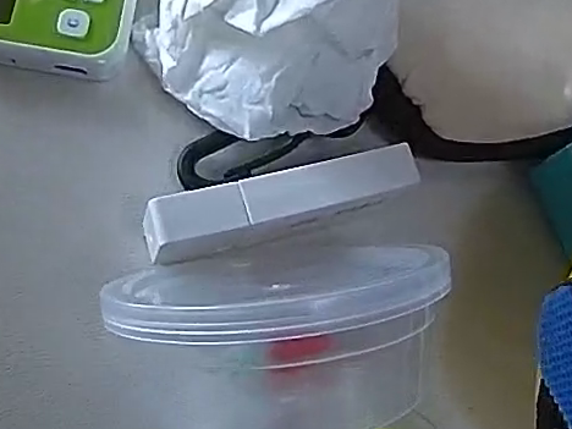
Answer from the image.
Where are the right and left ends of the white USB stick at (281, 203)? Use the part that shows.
(416, 163) and (145, 240)
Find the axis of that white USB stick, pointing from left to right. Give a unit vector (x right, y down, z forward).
(0.93, -0.26, 0.27)
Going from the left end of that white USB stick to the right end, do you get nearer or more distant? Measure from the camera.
more distant
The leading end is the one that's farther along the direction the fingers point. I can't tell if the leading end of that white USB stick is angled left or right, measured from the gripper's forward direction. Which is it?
right
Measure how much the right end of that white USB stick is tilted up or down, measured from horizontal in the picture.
up by 16 degrees
